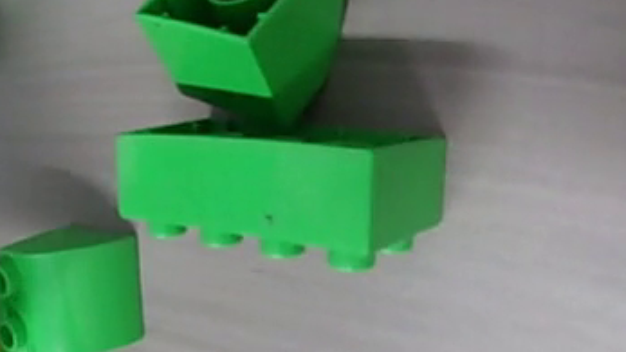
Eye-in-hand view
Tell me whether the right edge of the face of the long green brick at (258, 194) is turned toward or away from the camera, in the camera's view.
Toward
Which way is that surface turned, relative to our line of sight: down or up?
Down
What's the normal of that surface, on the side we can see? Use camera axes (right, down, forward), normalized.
(-0.54, 0.16, -0.82)
